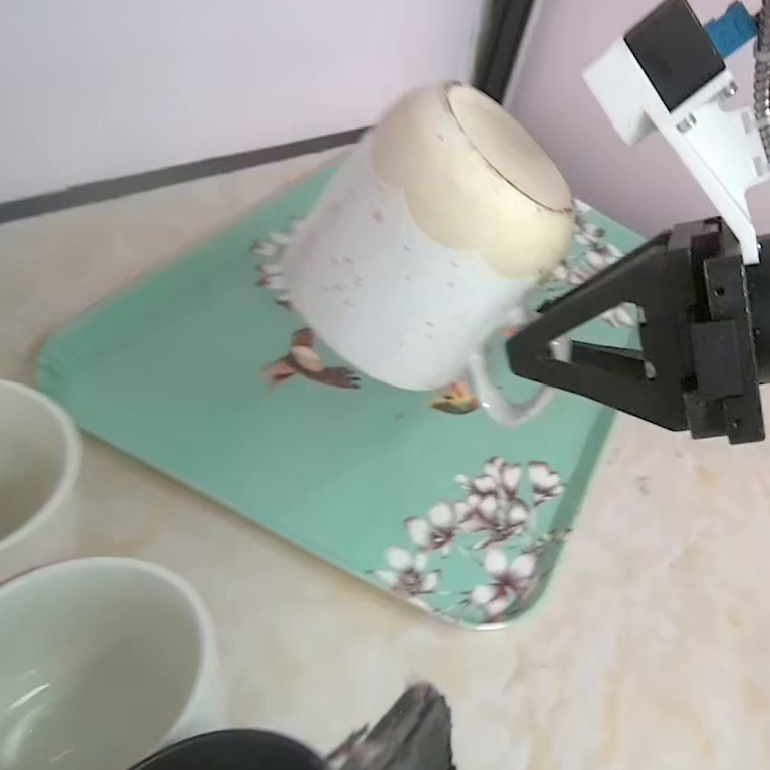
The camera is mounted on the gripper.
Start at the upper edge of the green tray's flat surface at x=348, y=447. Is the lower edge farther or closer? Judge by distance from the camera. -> closer
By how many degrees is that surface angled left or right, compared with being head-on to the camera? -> 9° right
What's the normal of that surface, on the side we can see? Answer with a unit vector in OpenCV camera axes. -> (0.17, -0.65, -0.74)
